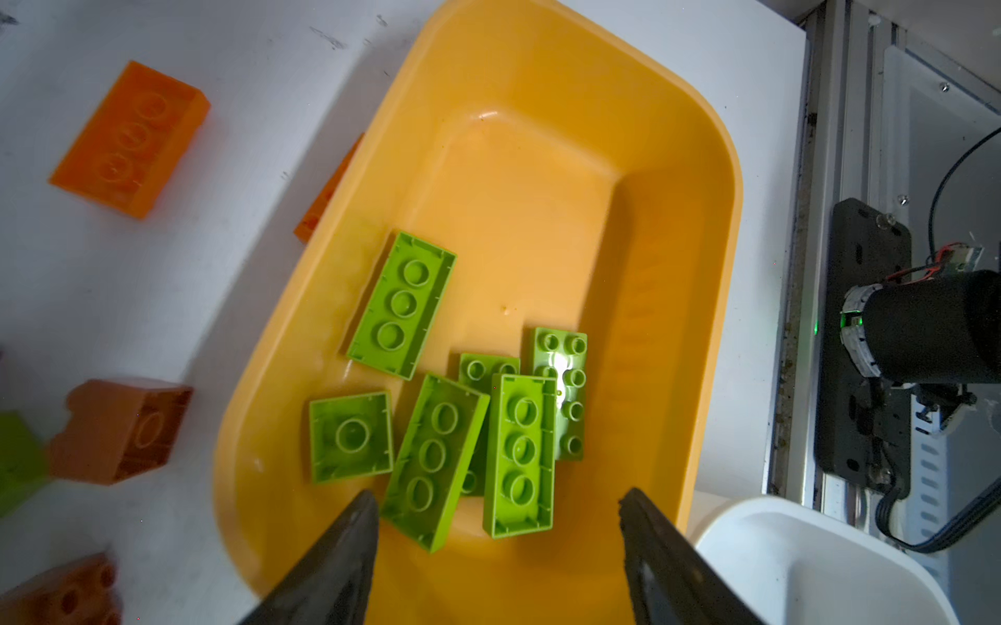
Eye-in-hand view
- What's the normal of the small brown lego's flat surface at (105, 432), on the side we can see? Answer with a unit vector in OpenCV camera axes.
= (0.25, -0.17, -0.95)
